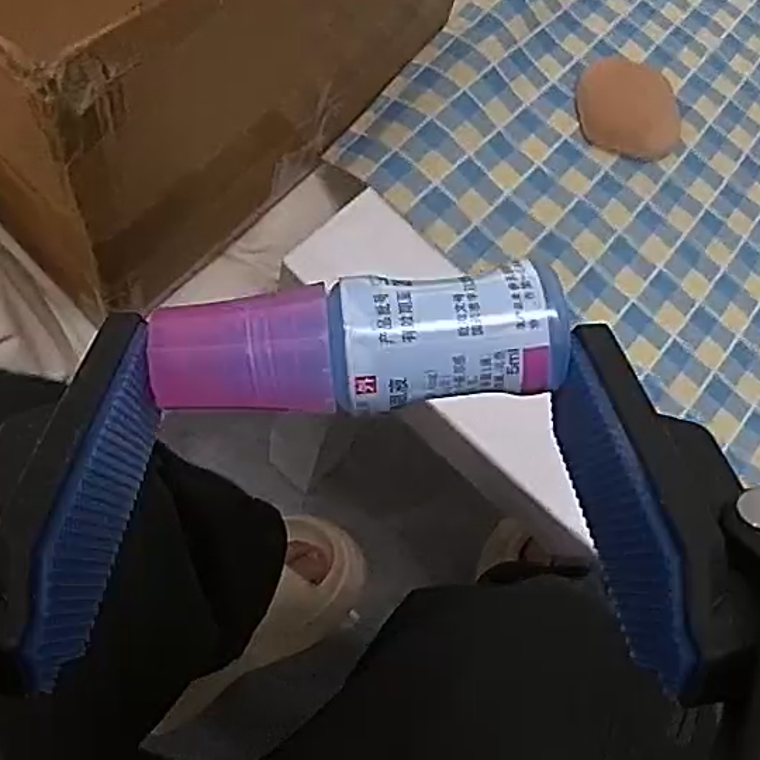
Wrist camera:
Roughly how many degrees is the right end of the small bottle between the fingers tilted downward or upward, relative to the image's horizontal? 5° upward
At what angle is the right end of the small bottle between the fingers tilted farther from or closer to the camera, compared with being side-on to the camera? 4° closer to the camera
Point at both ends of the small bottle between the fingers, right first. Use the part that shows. (x=572, y=325) and (x=148, y=364)
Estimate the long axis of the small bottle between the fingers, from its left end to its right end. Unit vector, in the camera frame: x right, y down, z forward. (0.99, -0.09, -0.04)
